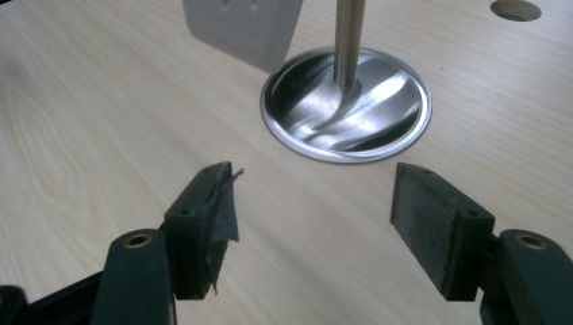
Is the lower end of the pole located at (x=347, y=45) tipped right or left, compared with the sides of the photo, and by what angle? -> left by 6°
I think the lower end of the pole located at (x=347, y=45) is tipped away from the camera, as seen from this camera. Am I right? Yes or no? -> yes
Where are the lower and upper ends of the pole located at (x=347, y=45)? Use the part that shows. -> (x=343, y=87) and (x=352, y=0)
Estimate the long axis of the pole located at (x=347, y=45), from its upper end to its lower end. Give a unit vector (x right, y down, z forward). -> (0.08, 0.52, 0.85)
